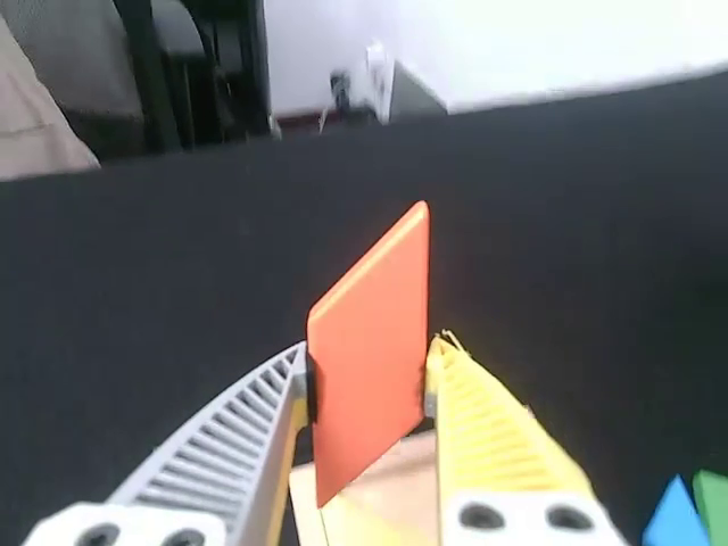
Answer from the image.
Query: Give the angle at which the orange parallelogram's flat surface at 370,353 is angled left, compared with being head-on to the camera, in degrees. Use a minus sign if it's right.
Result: -6
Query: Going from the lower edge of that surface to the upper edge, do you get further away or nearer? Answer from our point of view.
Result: nearer
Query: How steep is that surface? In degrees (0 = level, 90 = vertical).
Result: 63°
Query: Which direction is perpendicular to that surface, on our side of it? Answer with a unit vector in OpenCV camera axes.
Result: [0.08, 0.32, -0.94]
